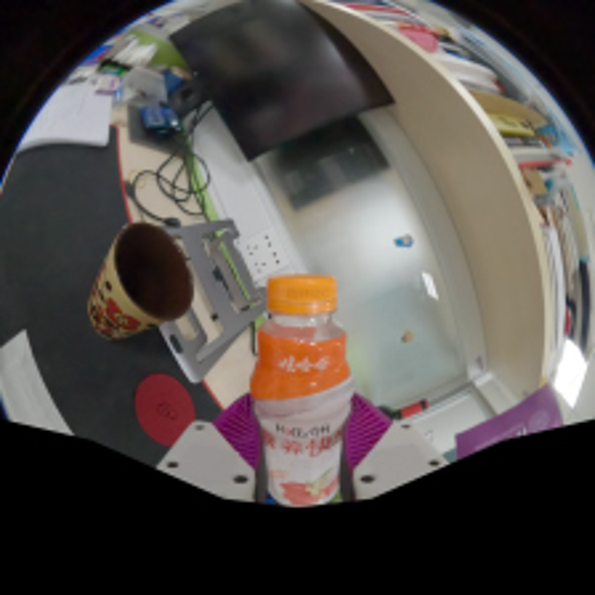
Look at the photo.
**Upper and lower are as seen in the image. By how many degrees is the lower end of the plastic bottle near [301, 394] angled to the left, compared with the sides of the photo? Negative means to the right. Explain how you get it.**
Ends: lower [303, 505]; upper [298, 277]
Result: -1

